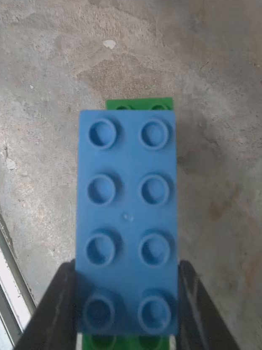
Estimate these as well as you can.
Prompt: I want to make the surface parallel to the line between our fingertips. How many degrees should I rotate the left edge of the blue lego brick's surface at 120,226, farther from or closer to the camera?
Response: turn it 4 degrees closer to the camera

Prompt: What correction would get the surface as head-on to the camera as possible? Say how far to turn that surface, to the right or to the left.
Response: turn it 5 degrees right

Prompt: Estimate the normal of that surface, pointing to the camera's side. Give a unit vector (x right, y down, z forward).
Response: [-0.06, 0.04, -1.00]

